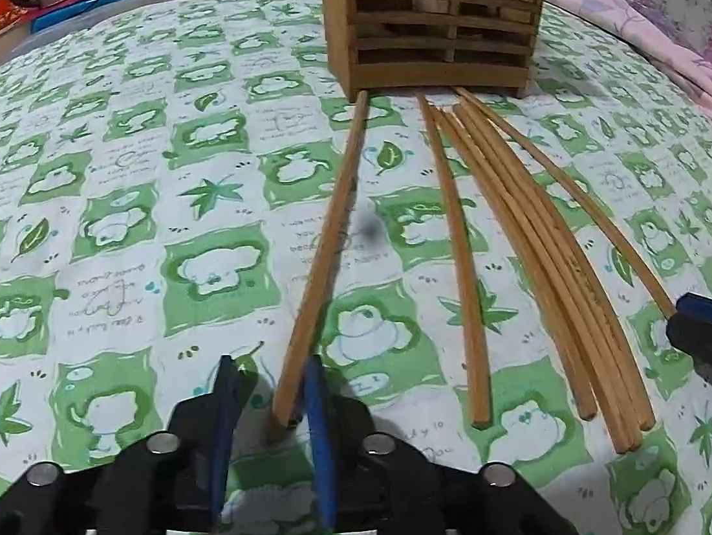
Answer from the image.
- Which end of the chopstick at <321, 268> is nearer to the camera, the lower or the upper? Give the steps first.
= Ends: lower <269, 443>; upper <367, 91>
Axis, upper to lower (right, down, forward): x=-0.16, y=0.77, z=-0.61
Result: Lower.
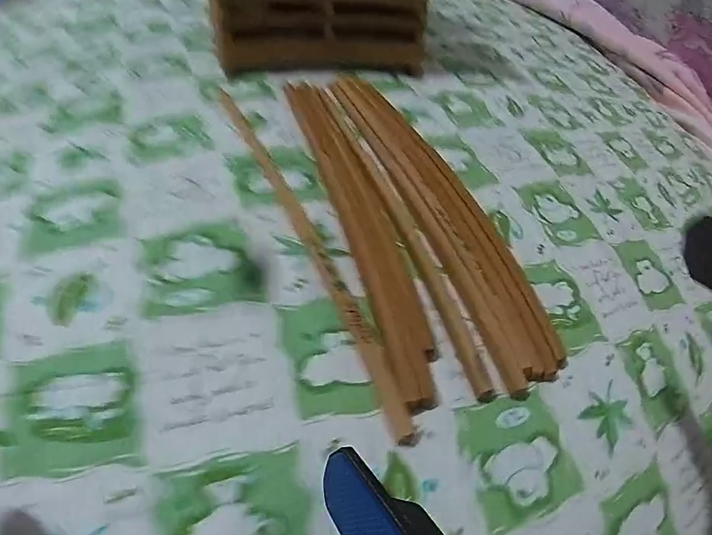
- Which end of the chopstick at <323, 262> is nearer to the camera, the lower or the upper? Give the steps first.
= Ends: lower <408, 443>; upper <217, 92>
Axis, upper to lower (right, down, forward): x=0.42, y=0.70, z=-0.58
Result: Lower.
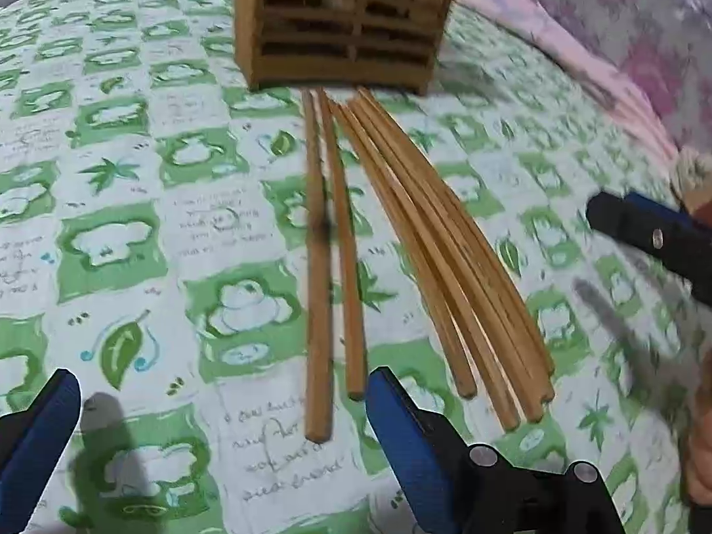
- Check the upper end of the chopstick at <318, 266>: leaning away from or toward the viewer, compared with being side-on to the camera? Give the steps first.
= Ends: upper <308, 90>; lower <316, 443>
Axis, lower to upper (right, down, forward): x=-0.08, y=-0.80, z=0.60
Result: Away.
